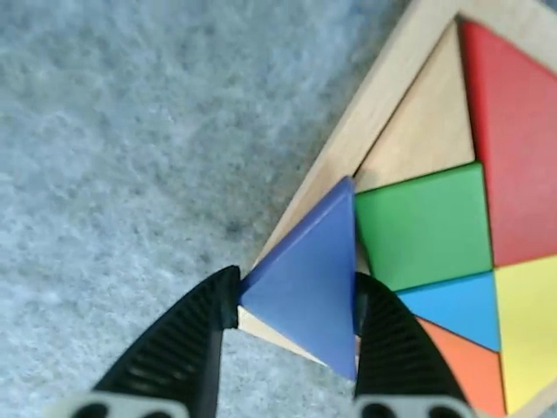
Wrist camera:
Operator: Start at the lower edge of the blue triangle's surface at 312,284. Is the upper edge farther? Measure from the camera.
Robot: No
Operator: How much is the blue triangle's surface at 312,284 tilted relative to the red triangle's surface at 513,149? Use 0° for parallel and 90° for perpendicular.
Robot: 5°
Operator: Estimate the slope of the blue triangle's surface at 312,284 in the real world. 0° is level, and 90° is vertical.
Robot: 5°
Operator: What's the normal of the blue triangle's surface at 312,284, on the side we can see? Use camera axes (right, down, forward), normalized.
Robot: [-0.09, 0.38, -0.92]
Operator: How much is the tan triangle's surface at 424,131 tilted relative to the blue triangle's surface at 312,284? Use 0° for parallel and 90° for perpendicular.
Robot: 3°
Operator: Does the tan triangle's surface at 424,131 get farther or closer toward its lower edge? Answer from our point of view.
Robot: Farther
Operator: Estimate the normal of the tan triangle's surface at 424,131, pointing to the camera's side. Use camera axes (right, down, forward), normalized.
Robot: [-0.08, 0.43, -0.90]
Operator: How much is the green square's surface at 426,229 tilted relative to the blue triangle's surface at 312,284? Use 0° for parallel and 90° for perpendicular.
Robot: 4°
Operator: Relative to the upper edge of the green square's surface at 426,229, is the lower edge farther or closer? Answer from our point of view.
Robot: Farther
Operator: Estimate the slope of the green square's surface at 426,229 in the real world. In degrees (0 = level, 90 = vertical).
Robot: 1°
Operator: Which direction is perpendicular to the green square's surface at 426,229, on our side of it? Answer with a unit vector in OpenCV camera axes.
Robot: [-0.05, 0.43, -0.90]
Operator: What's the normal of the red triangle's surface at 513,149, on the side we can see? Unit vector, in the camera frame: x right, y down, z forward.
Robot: [-0.03, 0.44, -0.90]
